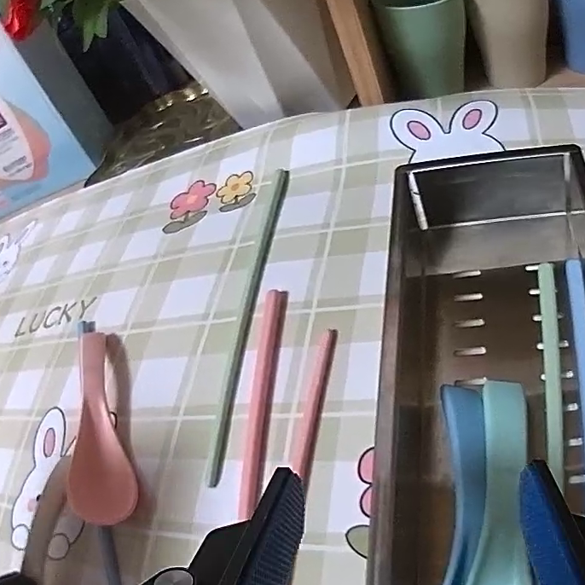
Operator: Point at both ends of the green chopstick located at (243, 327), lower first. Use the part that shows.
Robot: (212, 488) and (284, 168)
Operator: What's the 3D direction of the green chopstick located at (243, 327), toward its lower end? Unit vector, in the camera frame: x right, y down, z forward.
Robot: (-0.14, 0.78, -0.61)
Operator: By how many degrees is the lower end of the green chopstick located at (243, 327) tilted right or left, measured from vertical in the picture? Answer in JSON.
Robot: {"direction": "left", "degrees": 13}
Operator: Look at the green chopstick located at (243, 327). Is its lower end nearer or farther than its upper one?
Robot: Nearer.
